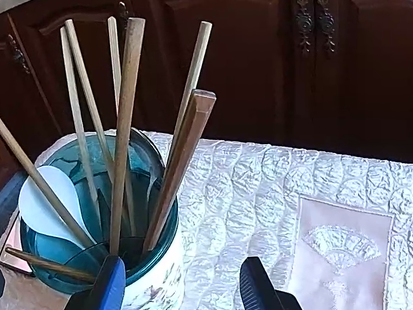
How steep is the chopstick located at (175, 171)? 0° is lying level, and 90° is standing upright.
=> 64 deg
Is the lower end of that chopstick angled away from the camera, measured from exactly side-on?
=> yes
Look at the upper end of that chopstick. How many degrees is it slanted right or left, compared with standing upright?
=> right by 26 deg
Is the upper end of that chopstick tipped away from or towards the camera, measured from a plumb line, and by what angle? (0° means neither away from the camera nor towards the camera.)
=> towards the camera by 4 deg
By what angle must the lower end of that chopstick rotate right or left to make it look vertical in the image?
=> turn it right by 19 deg
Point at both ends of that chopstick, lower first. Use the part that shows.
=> (147, 253) and (204, 90)
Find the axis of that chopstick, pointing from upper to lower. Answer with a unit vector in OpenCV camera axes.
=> (-0.31, 0.76, 0.57)
